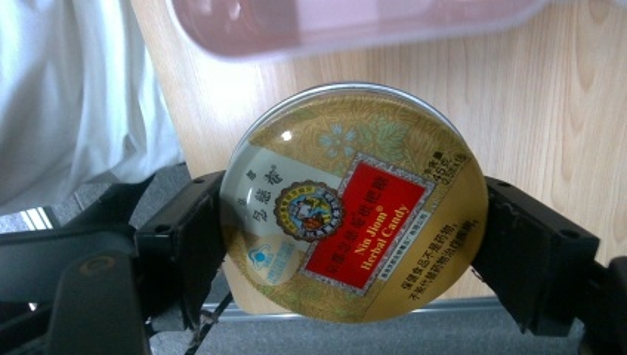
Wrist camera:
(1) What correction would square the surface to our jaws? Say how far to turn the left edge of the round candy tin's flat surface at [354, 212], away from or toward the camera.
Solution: Turn it toward the camera by 3 deg
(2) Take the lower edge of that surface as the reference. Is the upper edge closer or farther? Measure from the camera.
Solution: Closer
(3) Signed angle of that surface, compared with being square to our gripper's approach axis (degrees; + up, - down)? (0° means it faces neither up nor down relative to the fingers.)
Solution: -6
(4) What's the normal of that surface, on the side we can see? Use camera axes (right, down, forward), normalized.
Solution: (-0.05, 0.40, -0.92)
